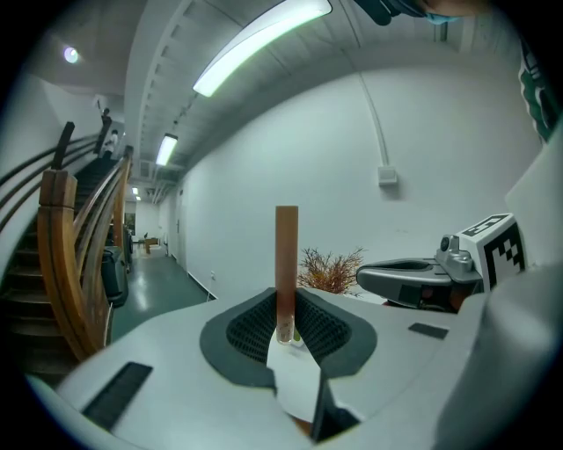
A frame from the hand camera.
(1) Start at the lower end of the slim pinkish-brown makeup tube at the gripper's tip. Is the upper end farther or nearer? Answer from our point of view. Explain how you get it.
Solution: Ends: upper (287, 205); lower (284, 344)
Axis, lower to upper (right, down, forward): x=0.02, y=-1.00, z=-0.10
Result: nearer
